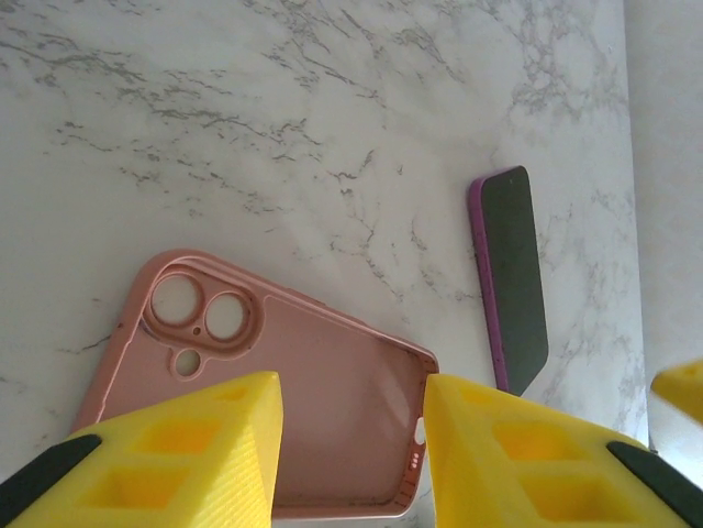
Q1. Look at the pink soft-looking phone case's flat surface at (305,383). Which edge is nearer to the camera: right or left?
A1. Left

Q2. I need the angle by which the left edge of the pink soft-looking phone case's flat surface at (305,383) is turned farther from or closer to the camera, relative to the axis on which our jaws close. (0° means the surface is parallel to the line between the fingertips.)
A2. 46° closer

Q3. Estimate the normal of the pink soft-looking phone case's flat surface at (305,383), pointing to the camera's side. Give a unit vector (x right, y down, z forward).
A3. (0.71, -0.02, -0.70)

